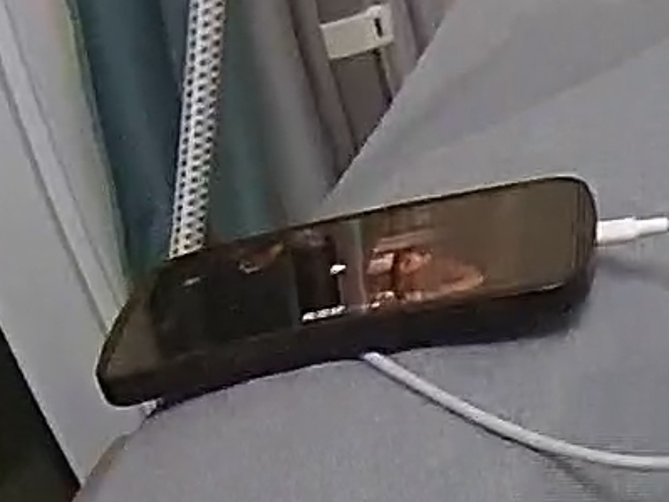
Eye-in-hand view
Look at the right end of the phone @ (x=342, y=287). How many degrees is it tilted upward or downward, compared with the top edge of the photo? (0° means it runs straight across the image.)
13 deg up

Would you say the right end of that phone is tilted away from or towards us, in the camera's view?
towards

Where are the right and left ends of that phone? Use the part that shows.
(x=598, y=237) and (x=93, y=354)

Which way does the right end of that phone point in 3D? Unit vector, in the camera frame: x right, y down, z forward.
(0.96, -0.17, -0.23)

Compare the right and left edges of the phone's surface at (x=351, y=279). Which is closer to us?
right

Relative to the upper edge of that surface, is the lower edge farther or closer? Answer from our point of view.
closer

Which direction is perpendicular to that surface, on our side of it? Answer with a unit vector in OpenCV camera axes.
(-0.26, -0.85, -0.45)

